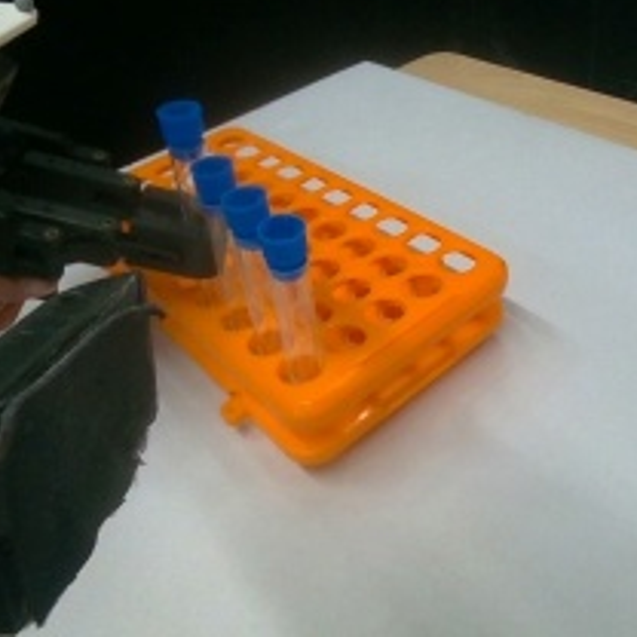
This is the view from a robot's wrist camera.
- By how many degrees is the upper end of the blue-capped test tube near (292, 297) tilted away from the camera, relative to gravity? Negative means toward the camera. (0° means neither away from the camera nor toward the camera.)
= -5
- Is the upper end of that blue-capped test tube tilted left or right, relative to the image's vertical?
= Left.
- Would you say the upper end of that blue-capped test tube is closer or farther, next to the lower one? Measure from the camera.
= Closer.
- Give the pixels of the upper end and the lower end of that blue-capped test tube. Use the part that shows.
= (278, 214) and (306, 380)
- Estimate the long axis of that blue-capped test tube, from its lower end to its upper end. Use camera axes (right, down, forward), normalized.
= [-0.10, -0.70, -0.71]
